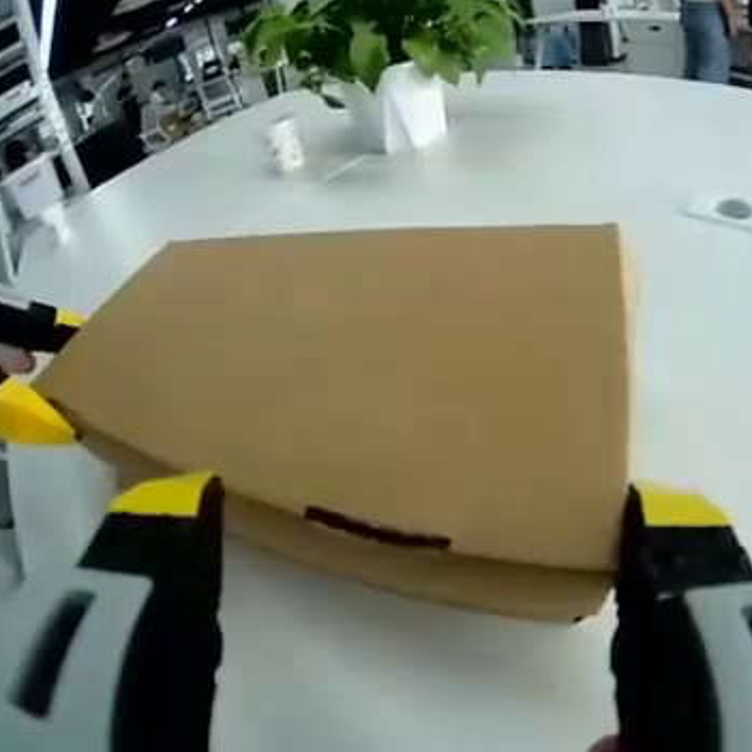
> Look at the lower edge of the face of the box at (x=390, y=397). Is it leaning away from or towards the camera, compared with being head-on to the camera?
Towards the camera.
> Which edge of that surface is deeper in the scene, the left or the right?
The left edge.
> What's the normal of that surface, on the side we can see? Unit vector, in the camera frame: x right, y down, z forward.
[-0.27, -0.67, -0.69]
